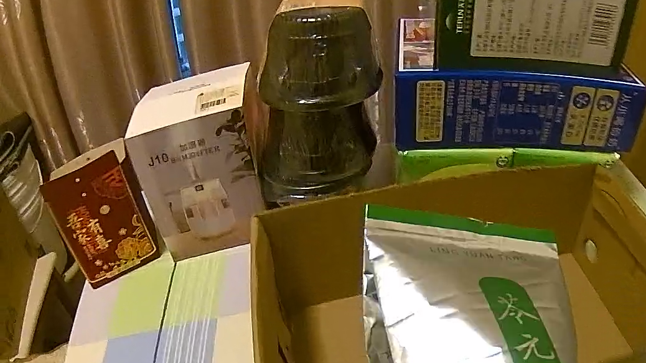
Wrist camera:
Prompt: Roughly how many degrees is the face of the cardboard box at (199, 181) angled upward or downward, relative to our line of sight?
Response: 33° down

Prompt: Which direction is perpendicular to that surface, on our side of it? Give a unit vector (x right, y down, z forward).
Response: x=0.10, y=0.55, z=-0.83

